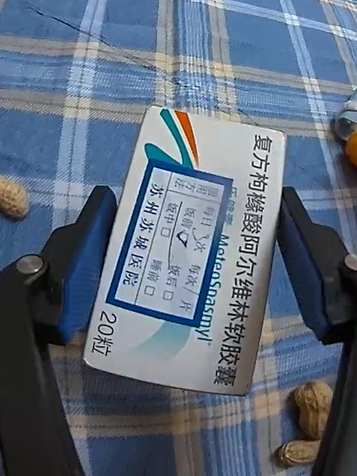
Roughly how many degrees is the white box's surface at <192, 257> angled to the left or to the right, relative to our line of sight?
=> right by 5°
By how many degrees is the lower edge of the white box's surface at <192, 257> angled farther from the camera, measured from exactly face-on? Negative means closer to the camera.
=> -8
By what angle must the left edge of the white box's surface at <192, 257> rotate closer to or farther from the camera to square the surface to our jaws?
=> turn it farther from the camera by 5°
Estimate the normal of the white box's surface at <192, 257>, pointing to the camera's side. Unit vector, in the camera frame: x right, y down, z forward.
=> (0.05, -0.19, -0.98)
